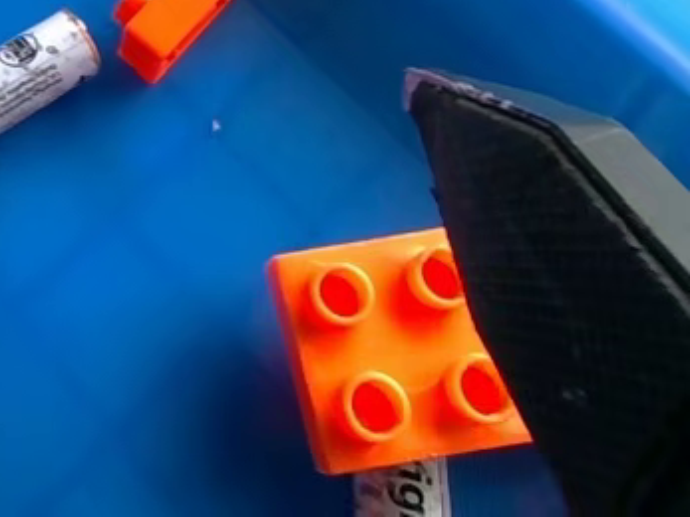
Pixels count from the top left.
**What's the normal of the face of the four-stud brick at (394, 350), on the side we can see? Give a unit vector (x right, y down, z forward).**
x=0.25, y=-0.17, z=-0.95

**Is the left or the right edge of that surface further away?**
the right edge

